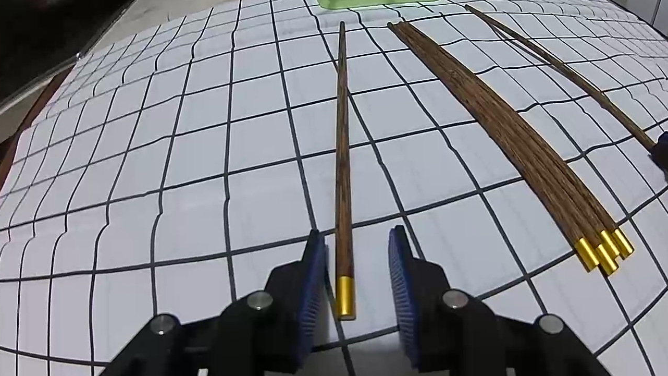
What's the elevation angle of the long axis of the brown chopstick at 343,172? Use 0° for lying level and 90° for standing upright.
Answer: 1 degree.
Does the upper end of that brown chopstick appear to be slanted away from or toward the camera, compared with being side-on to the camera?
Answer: Away.
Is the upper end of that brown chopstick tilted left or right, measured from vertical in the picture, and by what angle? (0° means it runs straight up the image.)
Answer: Left by 1 degree.
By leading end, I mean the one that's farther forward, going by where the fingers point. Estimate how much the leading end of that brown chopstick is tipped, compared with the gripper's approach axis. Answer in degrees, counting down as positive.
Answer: -31
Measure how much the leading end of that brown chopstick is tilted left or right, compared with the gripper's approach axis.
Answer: Left by 2 degrees.
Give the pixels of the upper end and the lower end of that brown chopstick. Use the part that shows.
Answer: 342,23 and 345,321
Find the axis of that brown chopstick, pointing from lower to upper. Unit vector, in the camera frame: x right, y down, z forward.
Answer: [0.01, -0.78, 0.63]
